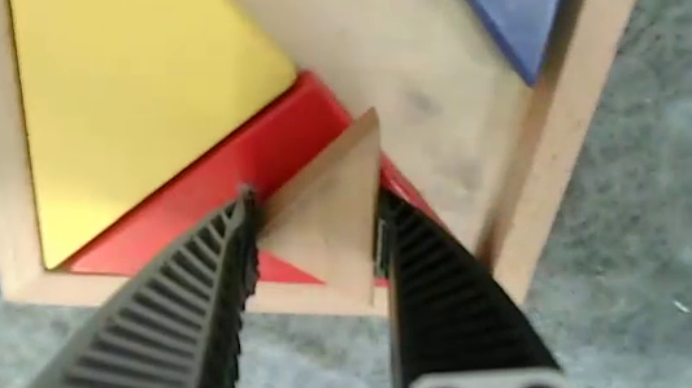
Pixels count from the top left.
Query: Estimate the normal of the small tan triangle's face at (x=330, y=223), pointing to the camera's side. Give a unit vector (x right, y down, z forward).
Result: x=-0.06, y=0.60, z=-0.80
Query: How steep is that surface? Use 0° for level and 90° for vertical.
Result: 8°
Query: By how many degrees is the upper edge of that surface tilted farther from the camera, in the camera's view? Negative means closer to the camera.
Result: -40
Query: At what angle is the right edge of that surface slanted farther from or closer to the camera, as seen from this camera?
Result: Closer by 6°
